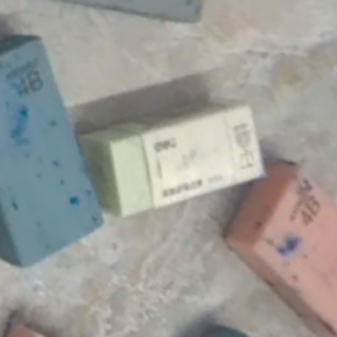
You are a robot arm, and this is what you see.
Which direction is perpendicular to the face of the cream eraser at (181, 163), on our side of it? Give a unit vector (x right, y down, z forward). (0.69, 0.13, -0.71)
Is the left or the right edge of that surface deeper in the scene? The right edge.
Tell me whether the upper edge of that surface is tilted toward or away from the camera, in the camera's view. Toward the camera.
